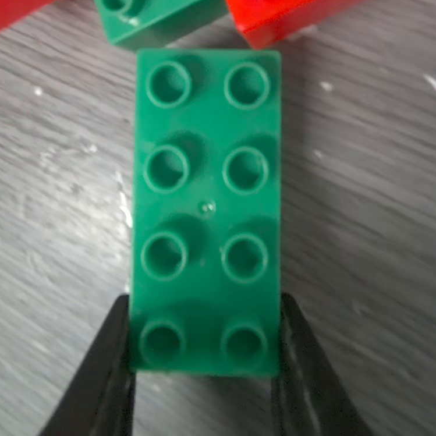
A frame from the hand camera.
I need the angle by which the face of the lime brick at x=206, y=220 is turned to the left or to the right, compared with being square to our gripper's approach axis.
to the left by 3°

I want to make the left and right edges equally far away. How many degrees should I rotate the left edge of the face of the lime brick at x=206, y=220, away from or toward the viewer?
turn it toward the viewer by 3°

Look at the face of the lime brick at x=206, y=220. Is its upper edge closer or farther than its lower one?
closer

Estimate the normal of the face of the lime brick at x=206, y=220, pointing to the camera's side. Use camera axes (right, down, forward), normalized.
(-0.03, 0.20, -0.98)

